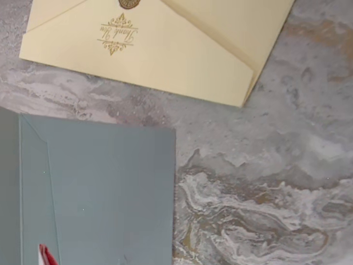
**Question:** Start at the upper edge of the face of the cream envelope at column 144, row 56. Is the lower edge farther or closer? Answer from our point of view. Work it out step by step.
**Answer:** Normal (right, down, forward): (-0.41, -0.18, -0.89)
Result: Closer

